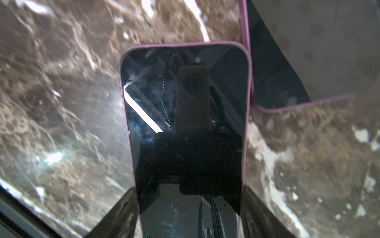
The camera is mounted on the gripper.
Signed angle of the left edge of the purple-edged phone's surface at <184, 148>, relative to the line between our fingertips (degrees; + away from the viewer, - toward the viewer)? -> 2
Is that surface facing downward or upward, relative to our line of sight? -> downward
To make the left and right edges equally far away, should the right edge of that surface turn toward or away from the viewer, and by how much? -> turn it away from the viewer by 3 degrees
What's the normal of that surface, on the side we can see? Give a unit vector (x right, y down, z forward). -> (-0.02, 0.17, -0.98)
